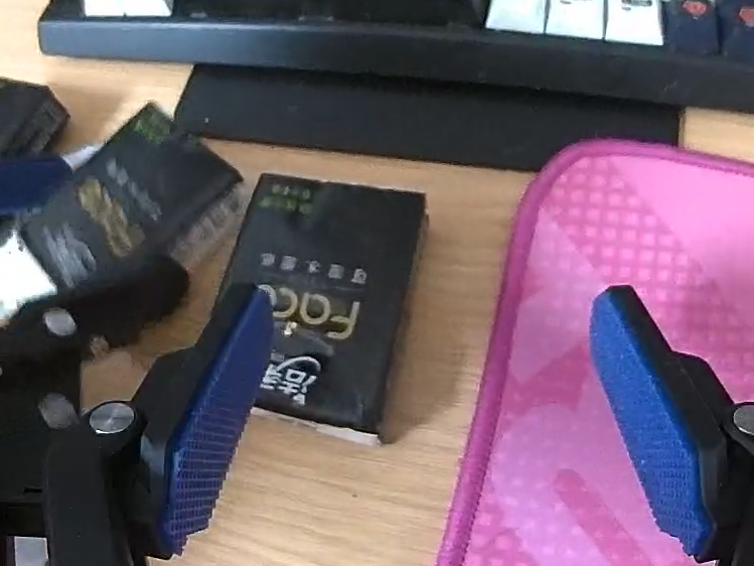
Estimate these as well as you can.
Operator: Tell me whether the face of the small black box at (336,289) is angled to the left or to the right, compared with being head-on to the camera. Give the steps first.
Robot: Normal (right, down, forward): (-0.15, -0.37, -0.92)
Result: Left
